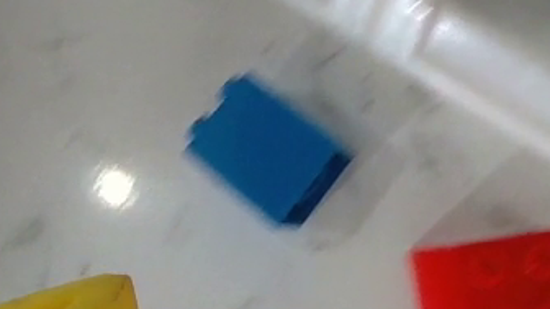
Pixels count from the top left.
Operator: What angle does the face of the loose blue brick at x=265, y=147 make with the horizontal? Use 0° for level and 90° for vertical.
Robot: 1°
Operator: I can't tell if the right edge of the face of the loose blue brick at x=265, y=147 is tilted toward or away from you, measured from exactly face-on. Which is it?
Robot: toward
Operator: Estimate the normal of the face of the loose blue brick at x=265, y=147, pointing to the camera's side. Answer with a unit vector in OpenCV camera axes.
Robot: (-0.26, -0.13, -0.96)
